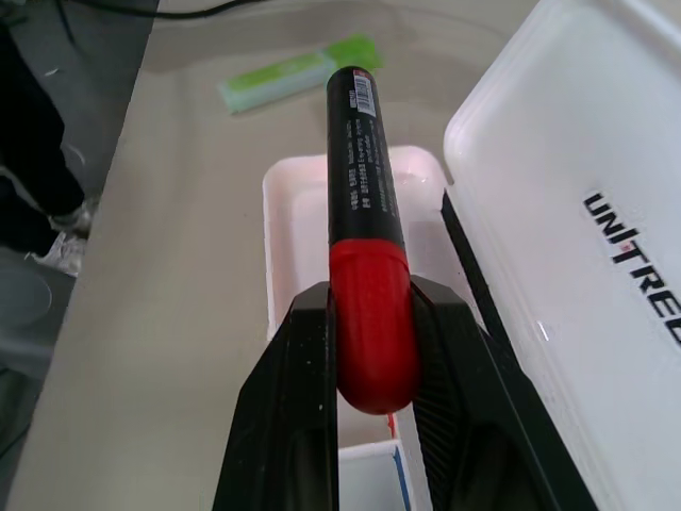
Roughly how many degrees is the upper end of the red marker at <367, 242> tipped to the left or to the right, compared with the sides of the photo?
to the left by 6°
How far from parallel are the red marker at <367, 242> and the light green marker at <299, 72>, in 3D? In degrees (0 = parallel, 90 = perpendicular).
64°
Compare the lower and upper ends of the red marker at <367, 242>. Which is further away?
the upper end
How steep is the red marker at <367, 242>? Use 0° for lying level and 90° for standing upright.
6°
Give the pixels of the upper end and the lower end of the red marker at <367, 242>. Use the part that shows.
<348, 67> and <385, 413>
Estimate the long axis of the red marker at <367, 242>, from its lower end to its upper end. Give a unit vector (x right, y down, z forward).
[-0.04, -0.76, 0.65]
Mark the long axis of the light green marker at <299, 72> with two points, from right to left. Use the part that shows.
<375, 43> and <224, 102>
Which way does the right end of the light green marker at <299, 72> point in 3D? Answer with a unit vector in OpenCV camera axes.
[0.88, -0.44, 0.21]
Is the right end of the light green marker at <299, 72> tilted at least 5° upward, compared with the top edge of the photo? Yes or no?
yes
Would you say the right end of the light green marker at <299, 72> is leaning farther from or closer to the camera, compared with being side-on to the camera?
farther from the camera
